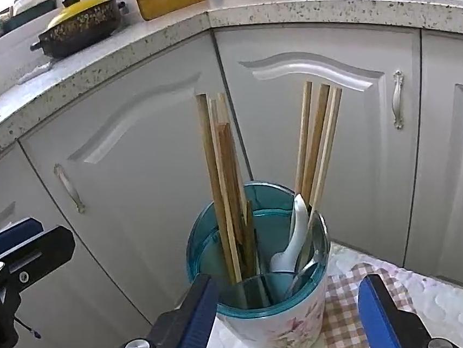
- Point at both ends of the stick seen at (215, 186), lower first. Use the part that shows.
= (232, 278) and (201, 93)
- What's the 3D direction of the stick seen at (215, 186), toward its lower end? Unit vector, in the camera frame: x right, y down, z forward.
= [0.15, 0.97, 0.20]
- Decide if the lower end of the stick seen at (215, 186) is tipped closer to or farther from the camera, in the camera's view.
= Farther from the camera.
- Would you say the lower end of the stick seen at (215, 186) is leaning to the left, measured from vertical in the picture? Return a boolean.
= False
